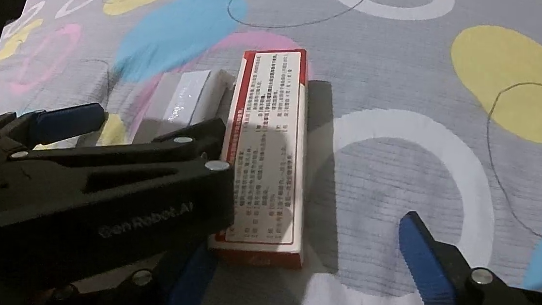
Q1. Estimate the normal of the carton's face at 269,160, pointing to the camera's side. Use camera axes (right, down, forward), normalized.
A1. x=-0.14, y=-0.52, z=-0.84

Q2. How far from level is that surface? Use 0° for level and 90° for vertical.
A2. 1°.

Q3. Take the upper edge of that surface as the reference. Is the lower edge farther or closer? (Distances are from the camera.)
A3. Closer.

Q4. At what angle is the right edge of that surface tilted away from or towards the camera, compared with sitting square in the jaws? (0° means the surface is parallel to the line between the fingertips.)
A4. 1° towards the camera.

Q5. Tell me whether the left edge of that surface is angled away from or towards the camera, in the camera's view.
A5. Away from the camera.

